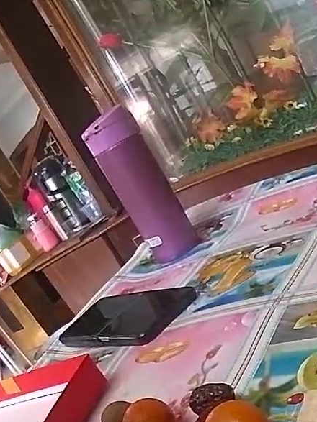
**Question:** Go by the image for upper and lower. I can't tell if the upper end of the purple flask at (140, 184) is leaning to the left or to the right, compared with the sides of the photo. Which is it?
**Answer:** Left

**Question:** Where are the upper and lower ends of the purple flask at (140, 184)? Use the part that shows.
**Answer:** (99, 116) and (181, 255)

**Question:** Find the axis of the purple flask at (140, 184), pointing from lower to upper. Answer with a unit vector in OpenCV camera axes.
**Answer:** [-0.49, -0.86, -0.14]

